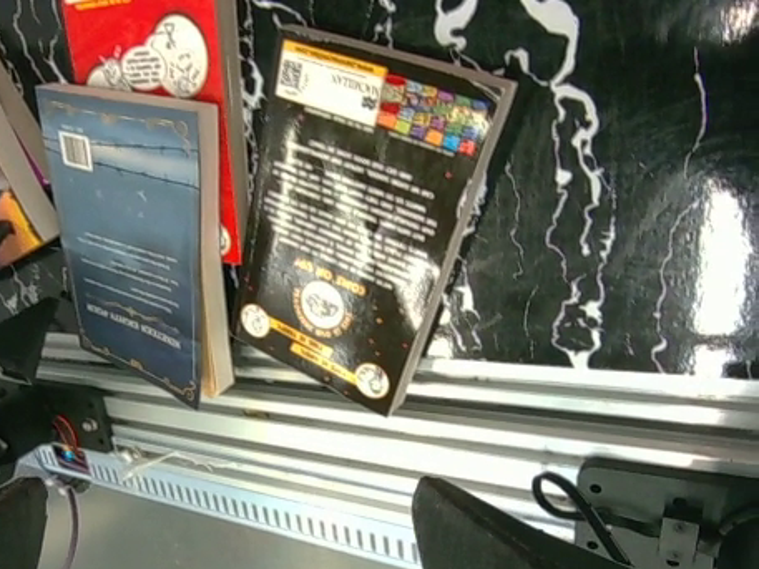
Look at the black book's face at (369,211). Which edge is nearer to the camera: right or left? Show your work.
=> Normal (right, down, forward): x=-0.44, y=0.28, z=-0.85
Result: right
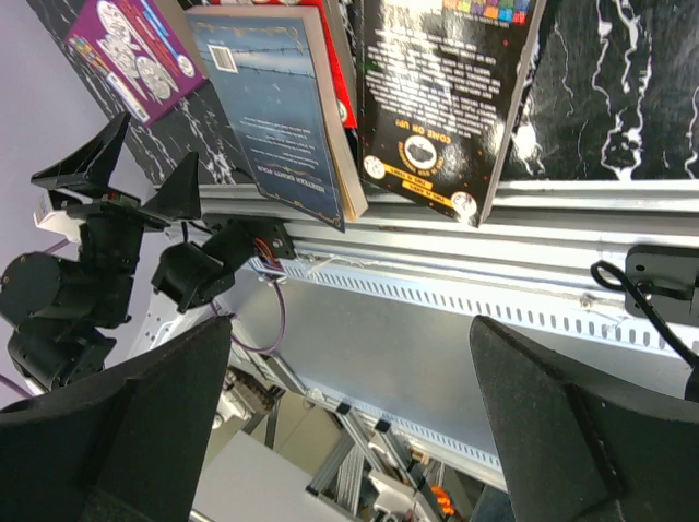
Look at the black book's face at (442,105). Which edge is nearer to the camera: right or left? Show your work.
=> Normal (right, down, forward): x=-0.59, y=0.61, z=-0.53
Result: right
